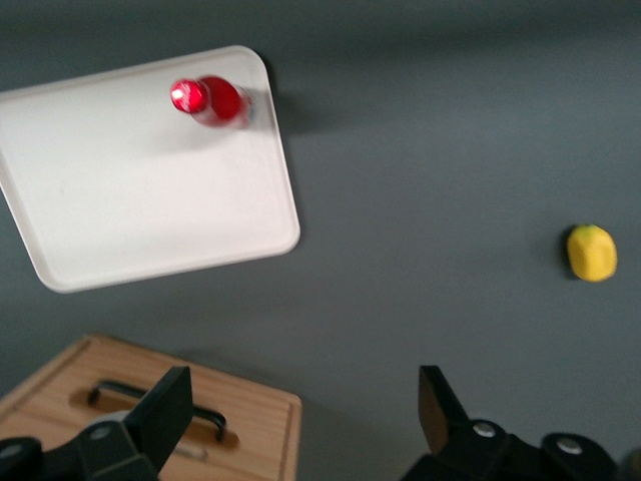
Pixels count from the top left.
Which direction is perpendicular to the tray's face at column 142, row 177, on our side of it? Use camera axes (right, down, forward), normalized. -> [-0.01, 0.27, -0.96]
